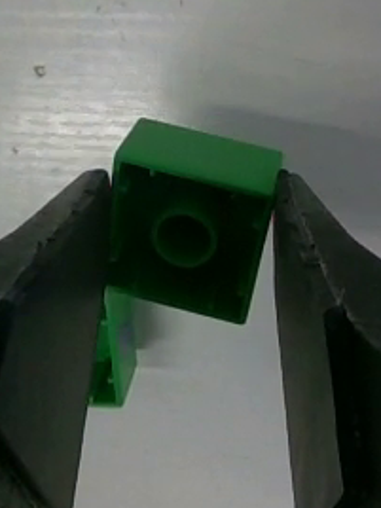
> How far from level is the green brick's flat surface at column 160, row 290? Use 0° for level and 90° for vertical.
4 deg
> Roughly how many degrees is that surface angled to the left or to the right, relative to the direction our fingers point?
11 deg left
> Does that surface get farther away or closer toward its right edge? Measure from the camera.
closer
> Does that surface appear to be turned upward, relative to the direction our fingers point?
yes
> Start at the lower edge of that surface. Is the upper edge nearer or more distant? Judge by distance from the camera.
nearer
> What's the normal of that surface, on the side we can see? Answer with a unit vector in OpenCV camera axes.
x=-0.20, y=0.42, z=-0.88
